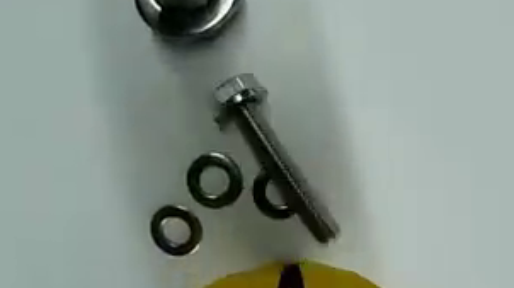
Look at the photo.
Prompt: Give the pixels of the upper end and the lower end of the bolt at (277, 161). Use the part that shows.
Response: (224, 81) and (330, 240)

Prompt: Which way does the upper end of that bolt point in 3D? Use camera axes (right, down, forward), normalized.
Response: x=-0.55, y=-0.83, z=-0.04

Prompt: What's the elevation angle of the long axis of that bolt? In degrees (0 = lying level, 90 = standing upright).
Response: 1°

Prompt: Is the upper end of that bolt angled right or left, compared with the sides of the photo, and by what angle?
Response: left by 34°

